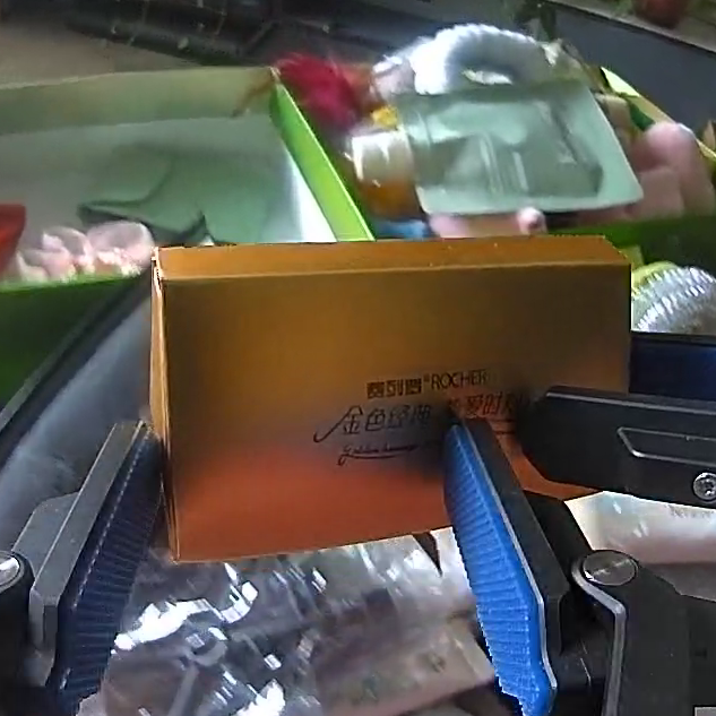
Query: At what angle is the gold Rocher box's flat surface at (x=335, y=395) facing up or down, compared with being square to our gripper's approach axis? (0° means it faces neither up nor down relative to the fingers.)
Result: 9° up
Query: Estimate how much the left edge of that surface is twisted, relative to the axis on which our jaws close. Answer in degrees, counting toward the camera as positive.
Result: 12
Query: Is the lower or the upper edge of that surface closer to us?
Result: upper
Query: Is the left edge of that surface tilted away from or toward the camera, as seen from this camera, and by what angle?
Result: 16° toward
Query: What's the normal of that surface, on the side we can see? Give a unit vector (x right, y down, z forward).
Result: x=0.29, y=0.24, z=-0.93
